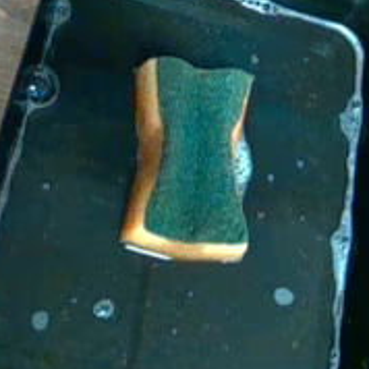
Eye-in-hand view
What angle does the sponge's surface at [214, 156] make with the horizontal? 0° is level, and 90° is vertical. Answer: 1°
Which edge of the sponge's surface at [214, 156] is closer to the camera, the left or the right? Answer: left
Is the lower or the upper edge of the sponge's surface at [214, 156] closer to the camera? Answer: lower
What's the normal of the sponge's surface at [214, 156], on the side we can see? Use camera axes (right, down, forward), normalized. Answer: x=0.25, y=-0.28, z=-0.93
